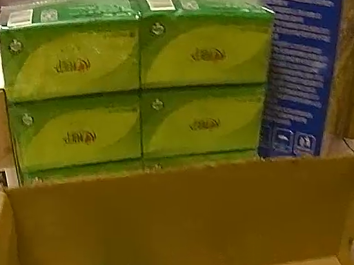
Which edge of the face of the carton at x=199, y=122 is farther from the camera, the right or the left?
the right edge

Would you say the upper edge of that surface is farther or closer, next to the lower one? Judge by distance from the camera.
closer

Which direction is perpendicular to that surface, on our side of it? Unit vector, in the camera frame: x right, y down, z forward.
x=0.21, y=0.46, z=-0.86

